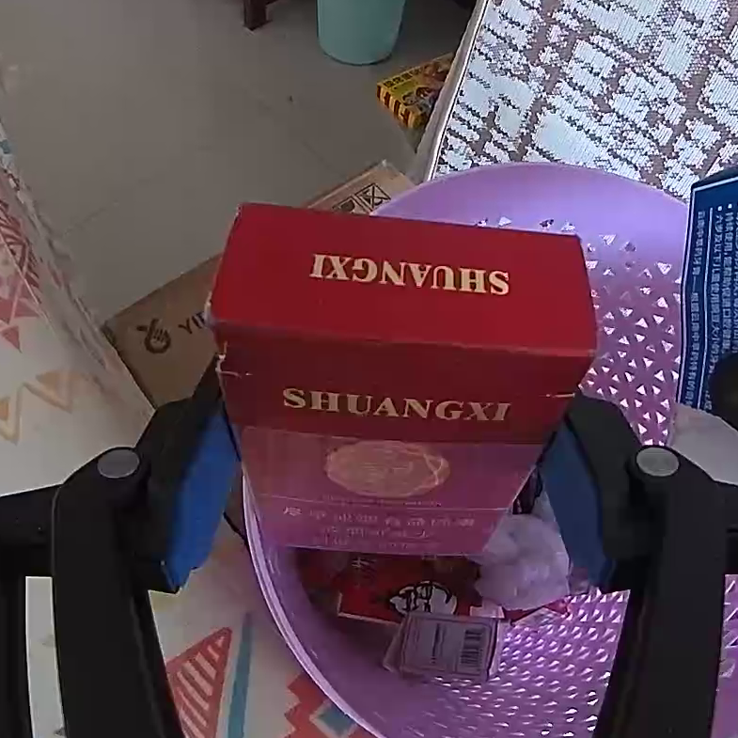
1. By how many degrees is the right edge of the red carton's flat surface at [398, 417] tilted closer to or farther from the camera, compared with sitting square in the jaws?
Closer by 2°
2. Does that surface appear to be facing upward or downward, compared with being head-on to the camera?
Down
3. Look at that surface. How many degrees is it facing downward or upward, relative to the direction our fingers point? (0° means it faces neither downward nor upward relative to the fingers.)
Down by 23°
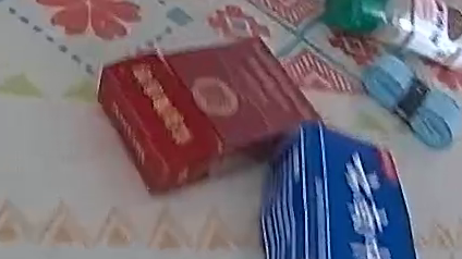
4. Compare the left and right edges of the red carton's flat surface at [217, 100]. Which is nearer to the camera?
Left
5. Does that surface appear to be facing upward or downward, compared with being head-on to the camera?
Up
